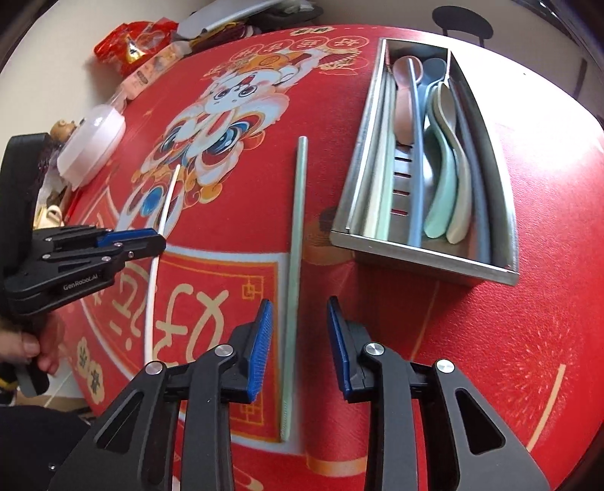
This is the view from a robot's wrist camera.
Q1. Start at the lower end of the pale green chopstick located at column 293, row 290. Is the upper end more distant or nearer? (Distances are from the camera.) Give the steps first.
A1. Ends: upper column 303, row 136; lower column 283, row 442
Axis, lower to upper (right, down, forward): [0.05, -0.93, 0.36]
Result: more distant

